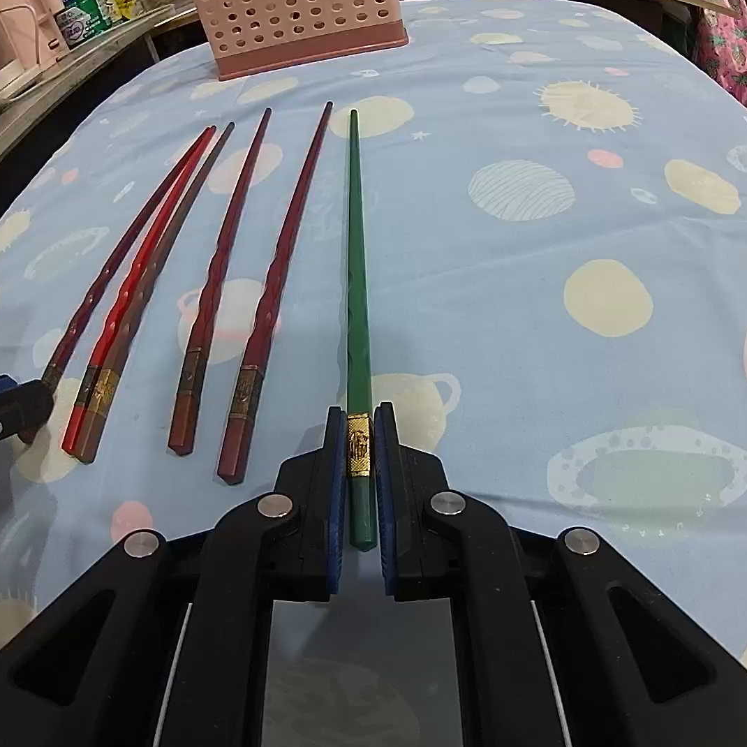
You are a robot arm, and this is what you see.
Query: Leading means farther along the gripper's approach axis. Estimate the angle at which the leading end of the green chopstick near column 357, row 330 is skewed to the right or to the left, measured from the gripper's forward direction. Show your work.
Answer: Ends: upper column 353, row 109; lower column 362, row 550
Axis, lower to upper (right, down, forward): (-0.04, -0.84, 0.54)
Fingers: (-0.03, -0.38, 0.92)
Result: 2 degrees to the left
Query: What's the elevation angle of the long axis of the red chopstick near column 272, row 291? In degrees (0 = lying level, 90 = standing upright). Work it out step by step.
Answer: Ends: upper column 330, row 102; lower column 228, row 483
Axis, lower to upper (right, down, forward): (0.06, -0.87, 0.50)
Up: (-0.15, -0.49, -0.86)
Result: 1 degree
